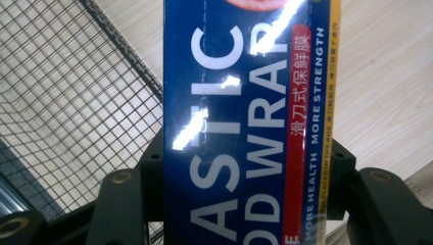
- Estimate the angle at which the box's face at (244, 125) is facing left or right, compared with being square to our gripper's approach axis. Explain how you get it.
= Normal (right, down, forward): [-0.03, 0.12, -0.99]
Fingers: [0.00, -0.30, 0.95]
Result: Left by 1°
